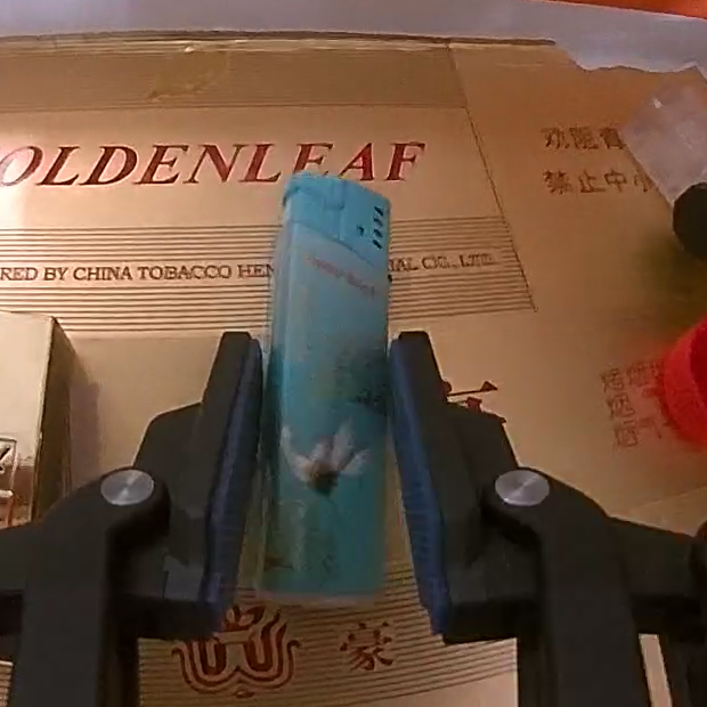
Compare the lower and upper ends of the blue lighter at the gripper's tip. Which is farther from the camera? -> The upper end
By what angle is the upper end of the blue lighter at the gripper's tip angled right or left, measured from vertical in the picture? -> 3° right
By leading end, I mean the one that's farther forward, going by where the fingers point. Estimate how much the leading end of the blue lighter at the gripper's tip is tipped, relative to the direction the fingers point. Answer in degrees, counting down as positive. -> -40
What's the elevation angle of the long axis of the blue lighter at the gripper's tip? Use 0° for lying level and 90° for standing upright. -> 3°
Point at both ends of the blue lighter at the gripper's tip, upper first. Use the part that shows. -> (337, 172) and (316, 603)
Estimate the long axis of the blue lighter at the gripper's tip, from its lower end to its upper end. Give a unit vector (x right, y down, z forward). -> [0.03, -0.94, 0.34]
